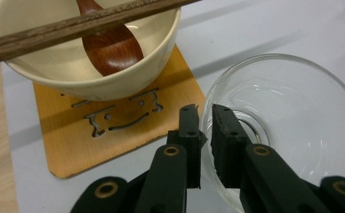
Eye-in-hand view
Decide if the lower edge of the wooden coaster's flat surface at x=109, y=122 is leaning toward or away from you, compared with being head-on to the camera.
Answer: Toward
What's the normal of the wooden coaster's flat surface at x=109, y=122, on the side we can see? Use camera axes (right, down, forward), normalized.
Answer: [-0.06, -0.38, -0.92]
